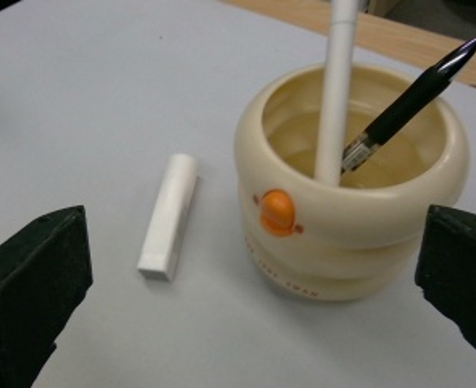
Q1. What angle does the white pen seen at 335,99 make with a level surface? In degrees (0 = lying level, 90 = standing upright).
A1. 36°

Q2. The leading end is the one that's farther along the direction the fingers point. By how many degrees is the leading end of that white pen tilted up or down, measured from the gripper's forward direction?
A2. up by 74°

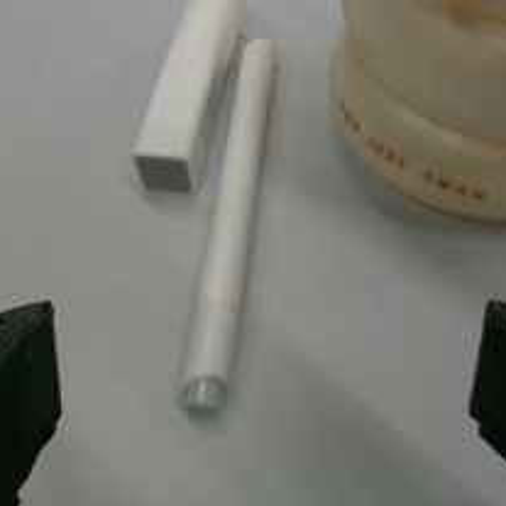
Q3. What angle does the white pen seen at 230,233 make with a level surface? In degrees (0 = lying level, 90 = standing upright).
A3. 0°

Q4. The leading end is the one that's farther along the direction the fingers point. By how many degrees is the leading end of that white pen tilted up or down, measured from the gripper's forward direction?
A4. up by 45°

